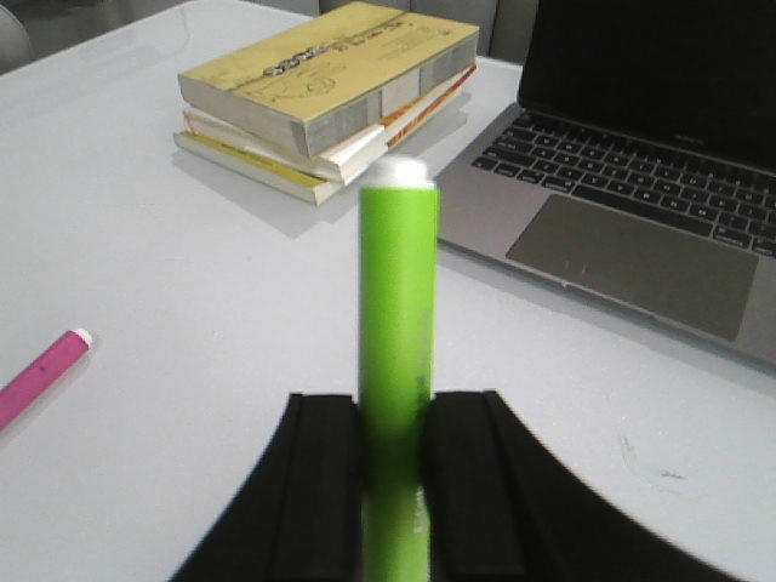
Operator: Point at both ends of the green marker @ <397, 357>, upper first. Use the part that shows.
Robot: <399, 155> and <394, 581>
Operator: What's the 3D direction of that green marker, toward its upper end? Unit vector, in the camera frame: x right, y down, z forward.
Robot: [0.01, -0.97, -0.23]
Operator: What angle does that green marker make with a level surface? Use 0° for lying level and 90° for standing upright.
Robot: 58°
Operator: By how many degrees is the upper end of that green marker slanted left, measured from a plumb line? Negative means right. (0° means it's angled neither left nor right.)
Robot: -3
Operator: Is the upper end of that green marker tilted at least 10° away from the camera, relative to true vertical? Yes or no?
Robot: yes
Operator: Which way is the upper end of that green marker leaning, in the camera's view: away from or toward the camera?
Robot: toward
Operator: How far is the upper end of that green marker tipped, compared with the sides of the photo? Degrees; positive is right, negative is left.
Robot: 1
